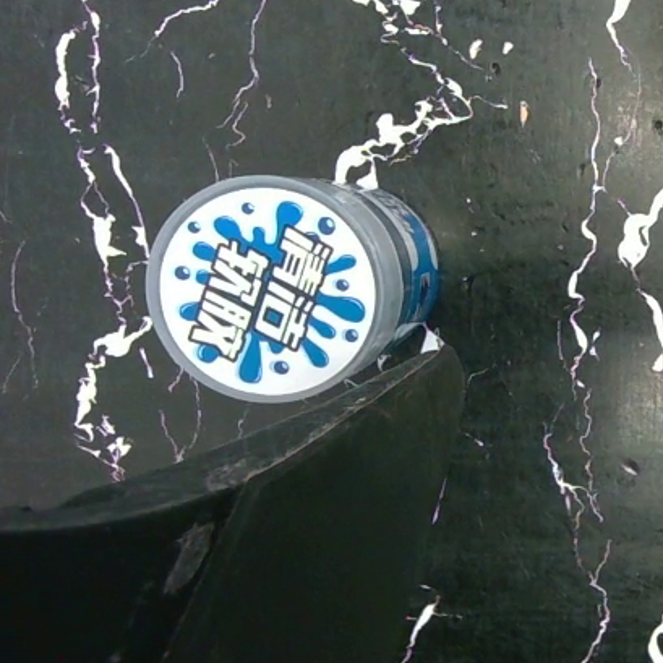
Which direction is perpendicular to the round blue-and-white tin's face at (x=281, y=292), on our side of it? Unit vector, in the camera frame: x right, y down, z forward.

[-0.33, 0.16, -0.93]

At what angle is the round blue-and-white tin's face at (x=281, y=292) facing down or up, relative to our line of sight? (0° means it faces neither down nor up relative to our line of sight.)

7° down.

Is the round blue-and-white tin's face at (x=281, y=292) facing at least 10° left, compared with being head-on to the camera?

Yes.

